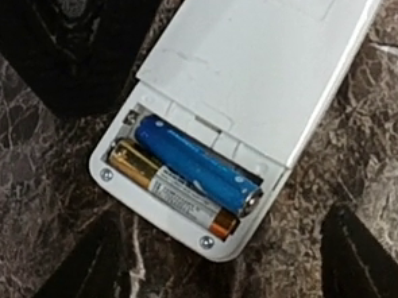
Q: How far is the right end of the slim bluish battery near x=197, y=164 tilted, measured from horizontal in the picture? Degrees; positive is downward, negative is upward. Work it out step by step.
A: Ends: right x=256, y=204; left x=140, y=122
Result: 35
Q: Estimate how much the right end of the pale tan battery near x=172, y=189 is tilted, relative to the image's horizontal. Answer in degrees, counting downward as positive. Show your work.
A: Ends: right x=234, y=231; left x=113, y=145
Result: 35
